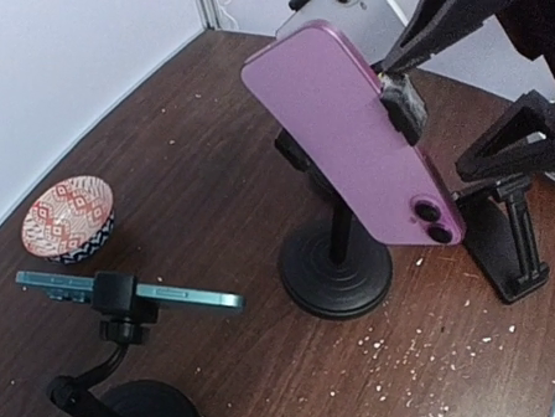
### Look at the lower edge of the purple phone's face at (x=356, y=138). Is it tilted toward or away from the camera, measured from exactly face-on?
Away from the camera.

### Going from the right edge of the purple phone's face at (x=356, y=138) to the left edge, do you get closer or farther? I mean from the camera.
Farther.

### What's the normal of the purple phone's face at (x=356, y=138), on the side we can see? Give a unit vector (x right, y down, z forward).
(-0.48, 0.73, -0.48)

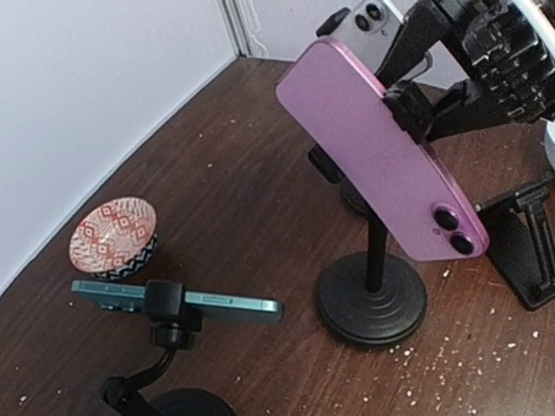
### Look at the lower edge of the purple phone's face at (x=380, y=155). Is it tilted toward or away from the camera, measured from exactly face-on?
Away from the camera.

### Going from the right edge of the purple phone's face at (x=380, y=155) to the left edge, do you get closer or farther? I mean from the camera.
Farther.

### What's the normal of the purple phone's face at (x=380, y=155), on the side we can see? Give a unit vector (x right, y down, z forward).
(-0.61, 0.63, -0.47)

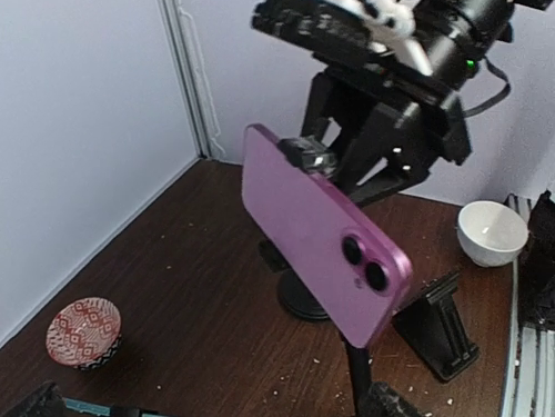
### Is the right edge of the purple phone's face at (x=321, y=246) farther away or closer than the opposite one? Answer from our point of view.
Closer.

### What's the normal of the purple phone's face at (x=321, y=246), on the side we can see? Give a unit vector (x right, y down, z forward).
(-0.85, 0.22, -0.48)

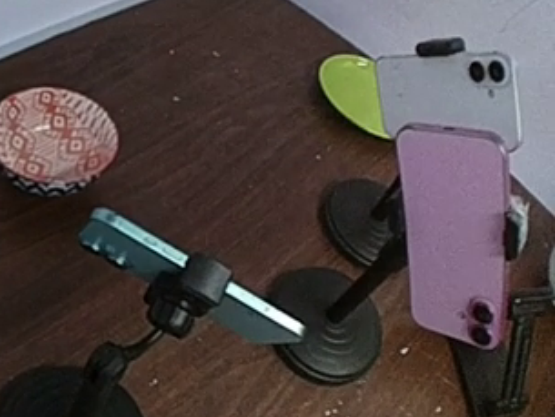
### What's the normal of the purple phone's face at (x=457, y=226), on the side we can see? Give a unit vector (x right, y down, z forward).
(-0.61, 0.49, -0.62)

